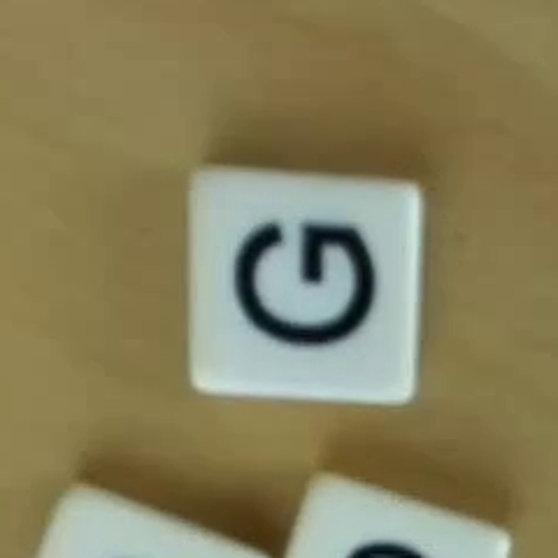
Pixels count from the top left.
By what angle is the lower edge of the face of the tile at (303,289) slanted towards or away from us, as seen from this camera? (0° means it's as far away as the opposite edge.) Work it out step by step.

Normal (right, down, forward): [-0.04, 0.11, -0.99]
Result: Away by 7°.

